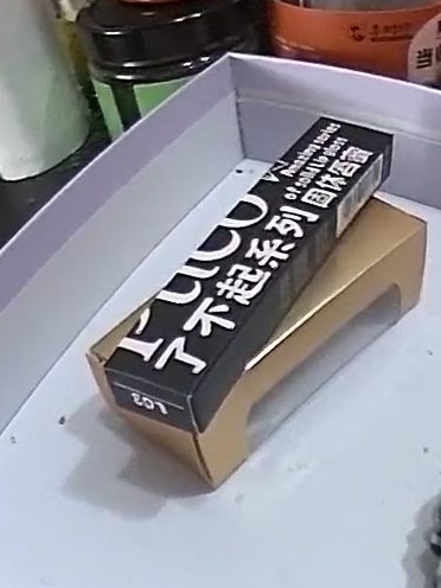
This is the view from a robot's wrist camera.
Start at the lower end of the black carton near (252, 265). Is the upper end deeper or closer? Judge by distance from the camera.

deeper

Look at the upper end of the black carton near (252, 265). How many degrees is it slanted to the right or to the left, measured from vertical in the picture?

38 deg right

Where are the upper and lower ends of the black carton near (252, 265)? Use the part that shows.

(372, 121) and (143, 418)

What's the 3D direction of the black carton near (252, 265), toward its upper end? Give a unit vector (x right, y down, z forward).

(0.49, -0.68, 0.54)

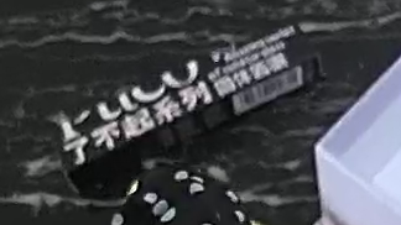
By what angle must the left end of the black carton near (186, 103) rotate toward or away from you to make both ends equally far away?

turn it 5 deg away from me

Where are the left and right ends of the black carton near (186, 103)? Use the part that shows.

(61, 161) and (312, 47)

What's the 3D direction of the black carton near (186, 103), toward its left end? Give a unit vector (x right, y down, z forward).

(-0.91, 0.41, -0.09)

